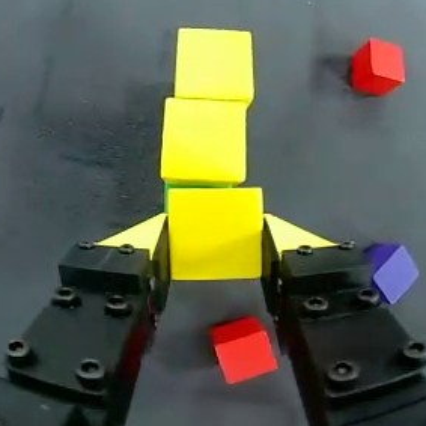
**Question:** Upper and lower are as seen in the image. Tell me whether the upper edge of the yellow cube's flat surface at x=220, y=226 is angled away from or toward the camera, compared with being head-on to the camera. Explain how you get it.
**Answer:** Normal (right, down, forward): [-0.02, -0.36, -0.93]
Result: Away.

